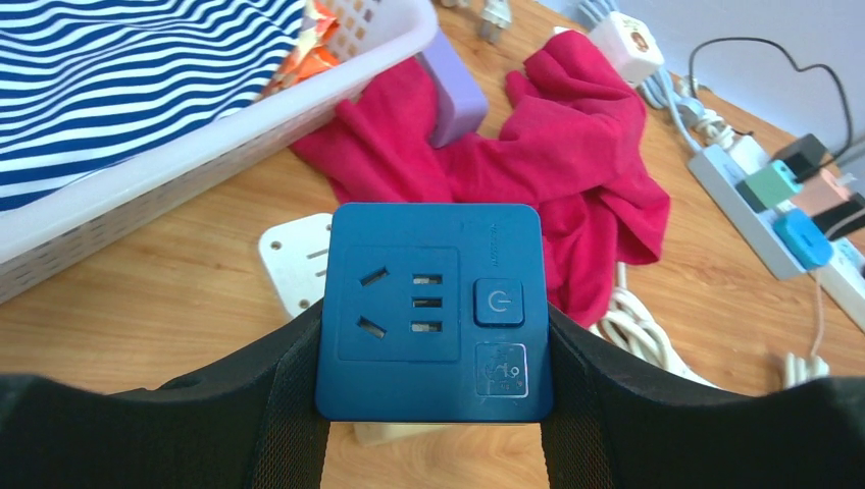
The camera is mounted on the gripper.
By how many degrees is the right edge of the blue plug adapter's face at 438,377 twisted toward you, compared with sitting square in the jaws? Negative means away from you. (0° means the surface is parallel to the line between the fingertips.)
0
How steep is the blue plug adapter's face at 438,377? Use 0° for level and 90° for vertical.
24°
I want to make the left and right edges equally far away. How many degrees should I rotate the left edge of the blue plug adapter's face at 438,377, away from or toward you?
0°
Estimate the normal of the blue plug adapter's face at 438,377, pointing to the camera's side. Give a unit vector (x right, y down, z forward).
x=-0.02, y=-0.39, z=-0.92
